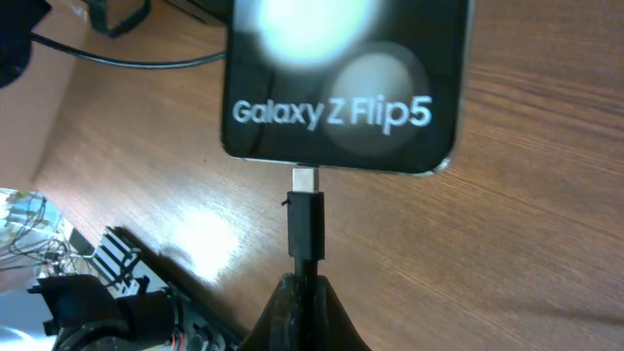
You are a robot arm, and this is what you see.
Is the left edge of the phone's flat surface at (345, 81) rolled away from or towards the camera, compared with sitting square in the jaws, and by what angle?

29 degrees away from the camera

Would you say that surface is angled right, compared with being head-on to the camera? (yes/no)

no

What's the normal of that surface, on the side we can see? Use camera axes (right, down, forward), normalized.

[-0.48, -0.01, -0.88]

